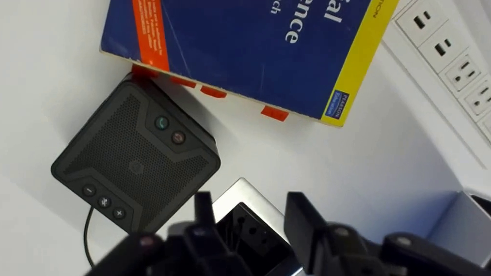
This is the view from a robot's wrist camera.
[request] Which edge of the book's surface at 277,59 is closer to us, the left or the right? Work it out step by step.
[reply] Normal (right, down, forward): (0.21, 0.22, -0.95)
Result: left
